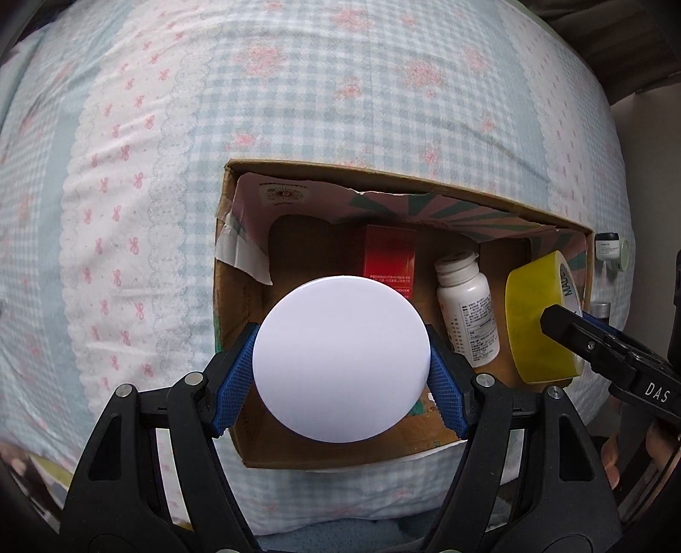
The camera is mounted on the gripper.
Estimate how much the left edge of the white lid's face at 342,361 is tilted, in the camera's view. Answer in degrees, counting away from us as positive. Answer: -7
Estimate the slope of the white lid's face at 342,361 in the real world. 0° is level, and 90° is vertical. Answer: 7 degrees
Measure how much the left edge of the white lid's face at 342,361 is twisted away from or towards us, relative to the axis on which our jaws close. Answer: 5 degrees towards
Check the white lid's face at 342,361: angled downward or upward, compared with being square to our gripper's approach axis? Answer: up
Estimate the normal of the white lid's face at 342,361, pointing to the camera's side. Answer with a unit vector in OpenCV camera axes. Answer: x=0.10, y=0.02, z=-0.99
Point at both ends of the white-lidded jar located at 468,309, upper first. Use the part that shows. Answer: 452,254 and 480,366
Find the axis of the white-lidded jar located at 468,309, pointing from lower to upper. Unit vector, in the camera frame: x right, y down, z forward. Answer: x=-0.34, y=-0.94, z=-0.08
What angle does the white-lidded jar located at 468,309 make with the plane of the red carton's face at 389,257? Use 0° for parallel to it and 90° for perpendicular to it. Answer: 4 degrees
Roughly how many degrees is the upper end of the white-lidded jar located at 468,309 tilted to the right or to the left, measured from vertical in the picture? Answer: 14 degrees left
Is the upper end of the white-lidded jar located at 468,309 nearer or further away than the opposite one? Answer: nearer
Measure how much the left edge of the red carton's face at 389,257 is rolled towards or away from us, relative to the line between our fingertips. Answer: 12 degrees towards
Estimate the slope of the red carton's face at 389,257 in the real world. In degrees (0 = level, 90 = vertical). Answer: 4 degrees
